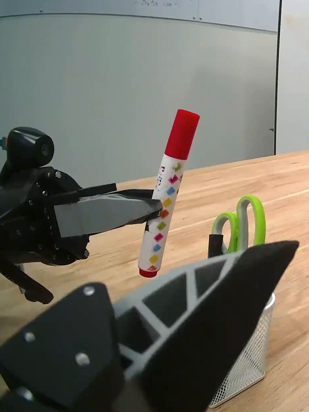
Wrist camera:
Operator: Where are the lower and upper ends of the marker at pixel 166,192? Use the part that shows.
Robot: 148,277 and 188,111
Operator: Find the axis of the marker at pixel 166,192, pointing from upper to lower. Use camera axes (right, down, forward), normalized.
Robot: (-0.20, 0.93, 0.32)
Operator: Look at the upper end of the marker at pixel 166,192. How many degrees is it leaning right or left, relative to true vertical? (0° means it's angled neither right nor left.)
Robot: right by 18 deg
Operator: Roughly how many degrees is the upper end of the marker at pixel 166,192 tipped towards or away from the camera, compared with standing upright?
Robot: away from the camera by 5 deg
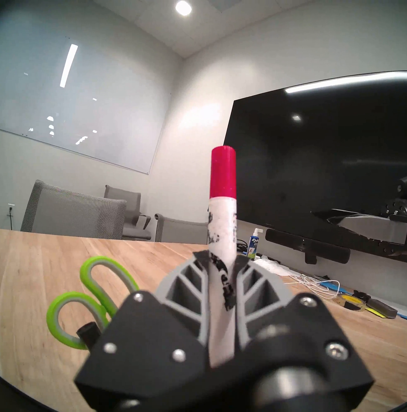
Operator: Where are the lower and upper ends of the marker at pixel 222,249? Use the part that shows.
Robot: 222,367 and 223,145
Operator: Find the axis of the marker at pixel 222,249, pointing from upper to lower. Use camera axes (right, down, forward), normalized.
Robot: (-0.03, 0.97, -0.24)
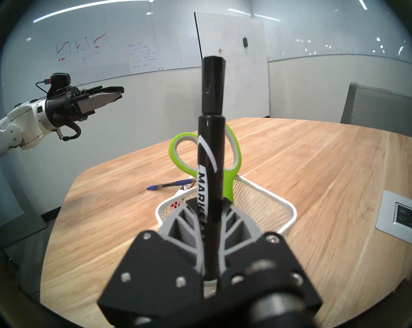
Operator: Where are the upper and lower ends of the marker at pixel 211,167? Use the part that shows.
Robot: 212,56 and 209,280
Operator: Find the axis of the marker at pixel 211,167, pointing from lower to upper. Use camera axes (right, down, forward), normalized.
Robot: (0.01, -0.98, -0.22)
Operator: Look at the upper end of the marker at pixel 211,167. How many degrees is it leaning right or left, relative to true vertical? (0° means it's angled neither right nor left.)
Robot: right by 10 deg
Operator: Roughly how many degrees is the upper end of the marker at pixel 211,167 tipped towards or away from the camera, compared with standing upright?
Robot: away from the camera by 13 deg
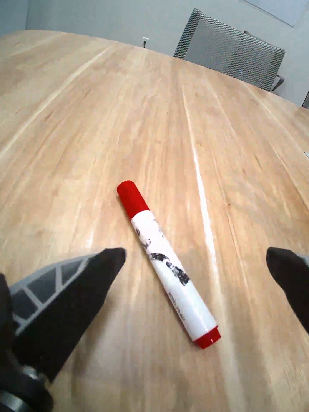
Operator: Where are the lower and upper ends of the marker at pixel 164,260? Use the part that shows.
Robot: 211,344 and 123,181
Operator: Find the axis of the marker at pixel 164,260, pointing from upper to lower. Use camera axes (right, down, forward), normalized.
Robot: (0.42, 0.73, -0.53)
